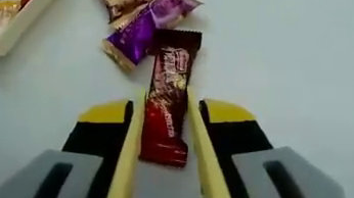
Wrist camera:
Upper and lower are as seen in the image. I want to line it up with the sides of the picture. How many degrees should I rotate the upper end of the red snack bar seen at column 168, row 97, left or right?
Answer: Turn it 7° left
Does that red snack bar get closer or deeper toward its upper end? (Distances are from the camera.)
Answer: Deeper
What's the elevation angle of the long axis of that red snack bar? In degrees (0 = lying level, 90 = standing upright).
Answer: 2°
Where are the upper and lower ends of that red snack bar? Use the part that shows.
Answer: column 177, row 29 and column 159, row 164
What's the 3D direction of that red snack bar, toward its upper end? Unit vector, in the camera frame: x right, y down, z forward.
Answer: x=0.10, y=-0.97, z=0.22
